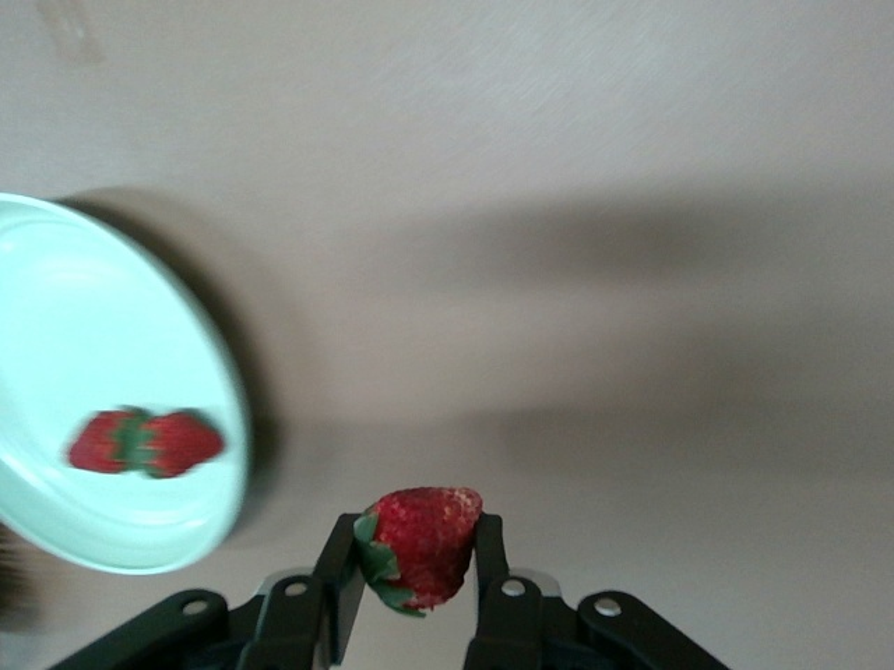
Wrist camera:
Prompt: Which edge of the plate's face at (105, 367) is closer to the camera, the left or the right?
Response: Right.

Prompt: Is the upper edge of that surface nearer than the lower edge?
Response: Yes.

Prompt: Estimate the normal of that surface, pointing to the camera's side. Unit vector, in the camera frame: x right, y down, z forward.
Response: (-0.27, 0.31, -0.91)

